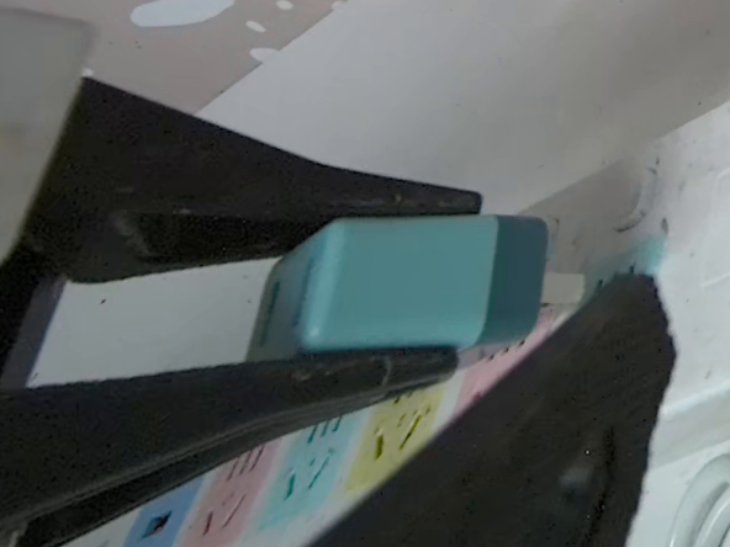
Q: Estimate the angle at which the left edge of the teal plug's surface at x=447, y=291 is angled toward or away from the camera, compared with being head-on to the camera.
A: Toward by 25 deg
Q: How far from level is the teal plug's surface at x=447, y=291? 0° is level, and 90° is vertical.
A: 85 deg
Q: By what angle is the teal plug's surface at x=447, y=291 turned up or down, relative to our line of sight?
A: Up by 11 deg
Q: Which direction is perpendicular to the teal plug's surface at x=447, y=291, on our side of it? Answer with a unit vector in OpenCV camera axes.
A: [0.37, -0.18, -0.91]
